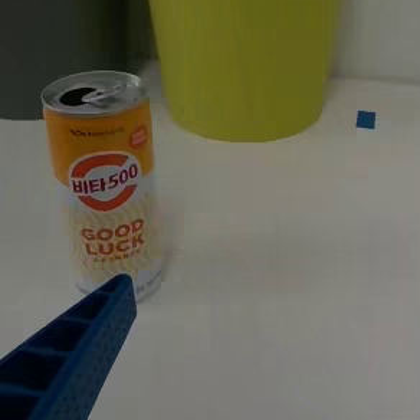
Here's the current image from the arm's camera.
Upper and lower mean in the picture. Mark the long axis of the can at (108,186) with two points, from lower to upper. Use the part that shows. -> (121,302) and (95,71)
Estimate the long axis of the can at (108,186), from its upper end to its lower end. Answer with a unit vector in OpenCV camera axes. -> (0.03, 0.83, 0.56)
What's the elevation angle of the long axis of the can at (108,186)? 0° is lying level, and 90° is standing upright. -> 87 deg.
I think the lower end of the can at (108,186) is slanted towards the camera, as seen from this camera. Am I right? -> No.
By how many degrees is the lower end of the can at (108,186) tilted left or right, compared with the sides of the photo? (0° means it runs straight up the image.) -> Right by 6 deg.
